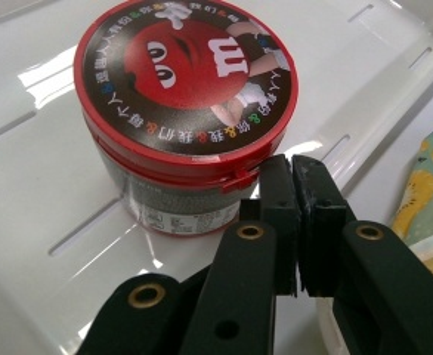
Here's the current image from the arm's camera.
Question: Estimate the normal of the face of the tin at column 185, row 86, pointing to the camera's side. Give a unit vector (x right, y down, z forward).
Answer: (0.10, -0.36, -0.93)

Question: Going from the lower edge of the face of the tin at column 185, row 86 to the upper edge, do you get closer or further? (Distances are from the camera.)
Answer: further

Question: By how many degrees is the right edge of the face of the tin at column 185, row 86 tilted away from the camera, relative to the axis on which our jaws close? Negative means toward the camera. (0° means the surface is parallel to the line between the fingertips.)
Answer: 12

